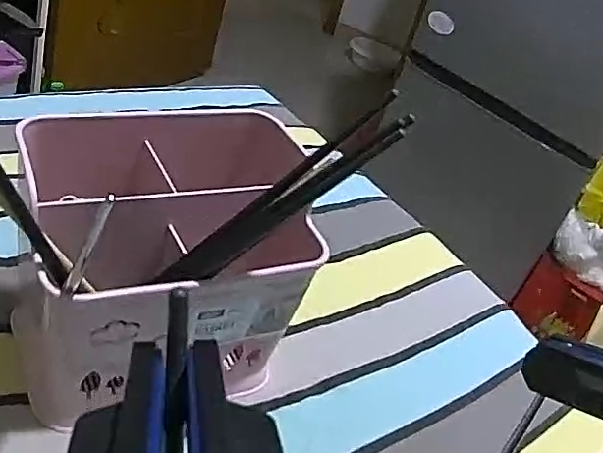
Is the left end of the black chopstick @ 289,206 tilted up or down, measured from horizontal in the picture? down
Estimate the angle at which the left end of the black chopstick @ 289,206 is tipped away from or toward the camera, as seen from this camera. away by 21 degrees
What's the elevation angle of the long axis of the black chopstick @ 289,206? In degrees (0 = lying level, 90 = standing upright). 56 degrees
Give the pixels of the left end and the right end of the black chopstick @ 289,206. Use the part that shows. 161,292 and 414,118
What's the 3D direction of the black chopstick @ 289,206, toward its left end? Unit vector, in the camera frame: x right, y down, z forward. [-0.79, 0.52, 0.34]
